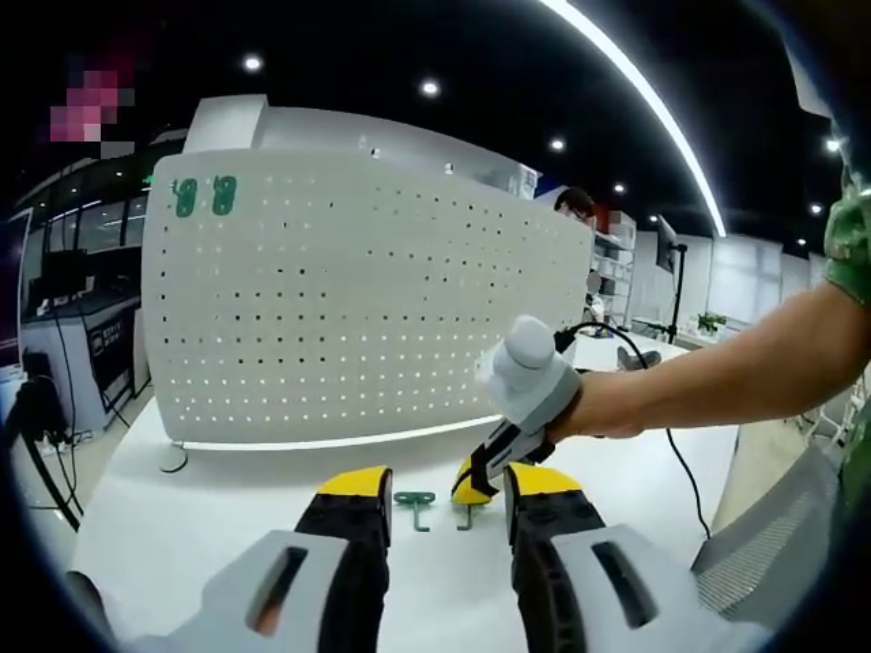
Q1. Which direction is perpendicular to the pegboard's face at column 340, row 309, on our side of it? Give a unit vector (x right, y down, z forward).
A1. (0.44, 0.23, -0.87)

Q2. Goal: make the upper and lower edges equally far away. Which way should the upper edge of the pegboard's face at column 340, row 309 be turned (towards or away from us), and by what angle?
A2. turn it 10° away from us

